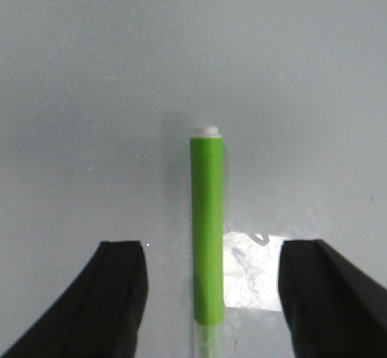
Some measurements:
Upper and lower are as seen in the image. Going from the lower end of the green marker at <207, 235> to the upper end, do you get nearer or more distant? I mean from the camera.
Nearer.
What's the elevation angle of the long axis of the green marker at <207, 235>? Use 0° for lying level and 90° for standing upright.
4°.
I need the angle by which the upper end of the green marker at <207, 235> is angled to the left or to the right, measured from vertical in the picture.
0°.
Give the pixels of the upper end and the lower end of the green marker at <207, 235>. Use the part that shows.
<206, 126> and <208, 357>
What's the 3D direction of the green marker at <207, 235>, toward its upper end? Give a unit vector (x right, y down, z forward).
(-0.01, -0.99, -0.17)
